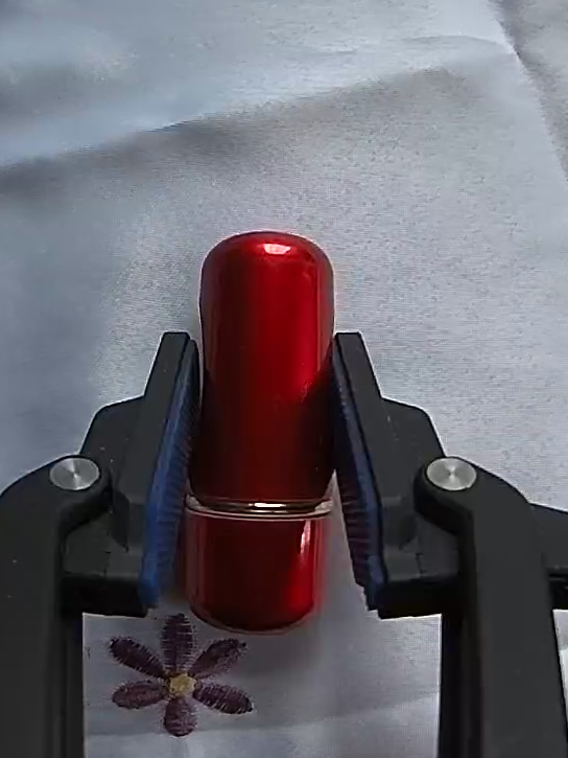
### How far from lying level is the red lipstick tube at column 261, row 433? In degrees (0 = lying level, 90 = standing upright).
1°

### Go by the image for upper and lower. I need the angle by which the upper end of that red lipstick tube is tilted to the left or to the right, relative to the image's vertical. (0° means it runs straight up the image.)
to the right by 6°

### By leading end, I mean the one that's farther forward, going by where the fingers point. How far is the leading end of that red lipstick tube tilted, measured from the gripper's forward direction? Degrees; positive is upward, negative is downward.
57

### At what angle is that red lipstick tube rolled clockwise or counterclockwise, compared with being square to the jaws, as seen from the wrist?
clockwise by 6°

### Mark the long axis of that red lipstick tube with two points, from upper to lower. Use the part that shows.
column 281, row 233 and column 241, row 630

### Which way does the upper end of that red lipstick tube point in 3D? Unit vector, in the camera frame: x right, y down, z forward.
[0.09, -1.00, 0.00]

